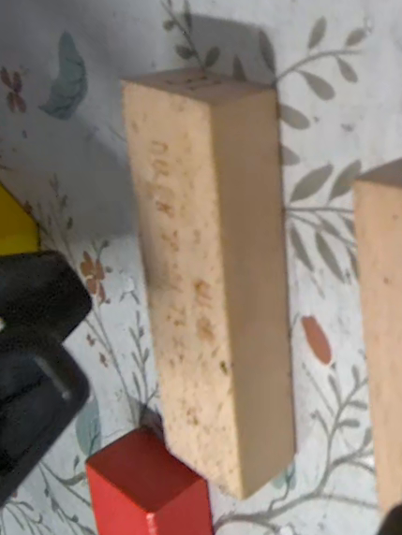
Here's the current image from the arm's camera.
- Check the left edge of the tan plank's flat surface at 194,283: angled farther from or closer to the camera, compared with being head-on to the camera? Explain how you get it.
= Normal (right, down, forward): x=-0.80, y=0.34, z=-0.50
Result: Farther from the camera
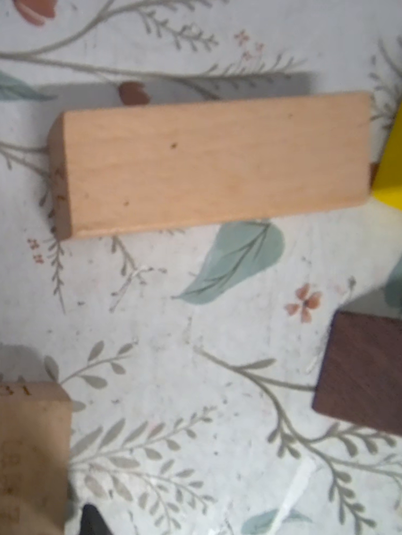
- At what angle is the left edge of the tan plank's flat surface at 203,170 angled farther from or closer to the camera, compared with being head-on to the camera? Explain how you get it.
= Normal (right, down, forward): x=0.57, y=0.00, z=-0.82
Result: 35° closer to the camera
